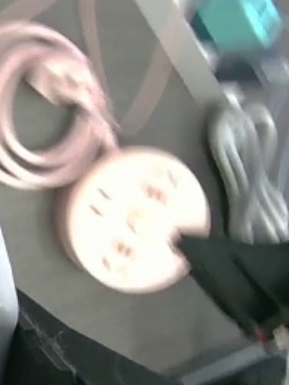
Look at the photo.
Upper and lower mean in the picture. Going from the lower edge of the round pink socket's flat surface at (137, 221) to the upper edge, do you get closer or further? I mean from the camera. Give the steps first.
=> Normal (right, down, forward): [0.45, 0.11, -0.89]
Result: closer
